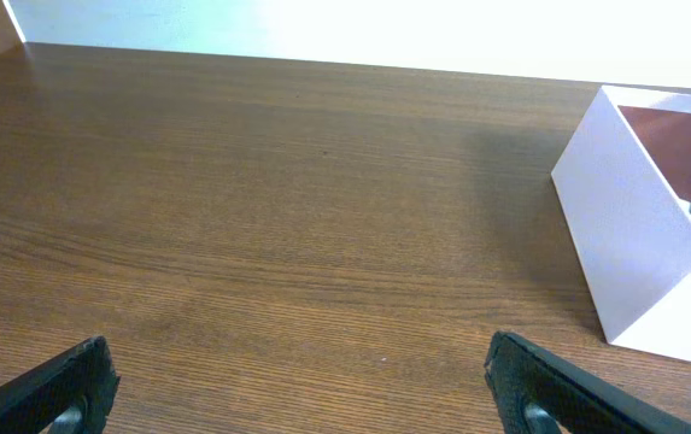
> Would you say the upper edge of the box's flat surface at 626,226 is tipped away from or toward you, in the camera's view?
away from me
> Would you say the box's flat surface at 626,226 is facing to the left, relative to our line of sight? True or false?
true
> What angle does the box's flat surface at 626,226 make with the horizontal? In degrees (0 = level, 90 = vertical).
89°
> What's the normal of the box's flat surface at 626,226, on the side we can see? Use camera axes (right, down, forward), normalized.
x=-0.98, y=-0.18, z=0.06
